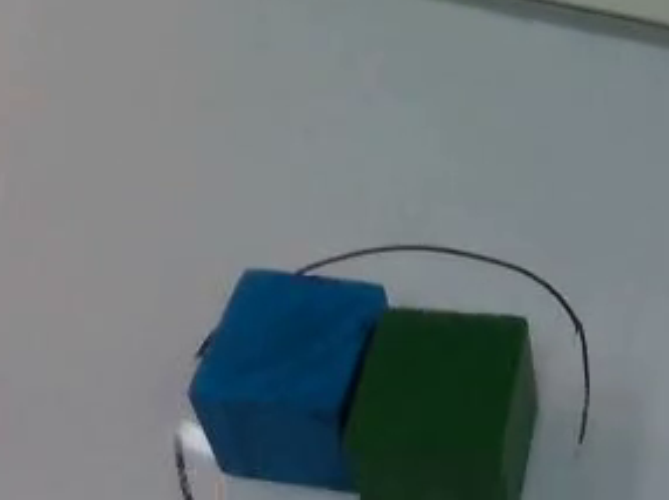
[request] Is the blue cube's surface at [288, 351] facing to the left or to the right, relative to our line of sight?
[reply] left
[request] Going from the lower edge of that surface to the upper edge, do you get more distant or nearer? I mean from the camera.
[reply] more distant
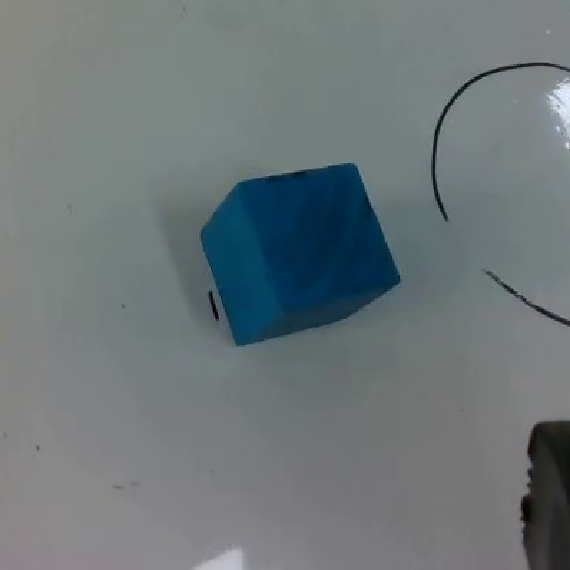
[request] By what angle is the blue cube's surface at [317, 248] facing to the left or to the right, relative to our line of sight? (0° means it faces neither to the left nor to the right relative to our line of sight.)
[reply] 21 deg right
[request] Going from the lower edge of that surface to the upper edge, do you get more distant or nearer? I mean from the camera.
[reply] more distant
